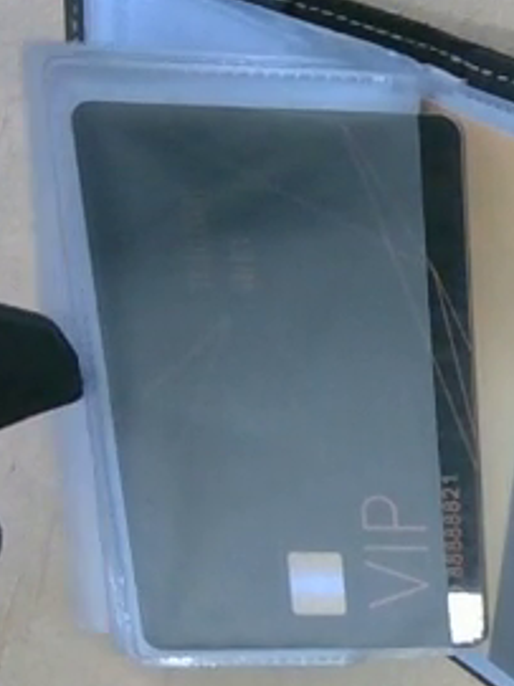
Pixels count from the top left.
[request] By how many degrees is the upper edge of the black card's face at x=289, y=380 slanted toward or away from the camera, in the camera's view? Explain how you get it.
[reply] Normal (right, down, forward): [-0.32, 0.19, -0.93]
Result: toward by 13 degrees
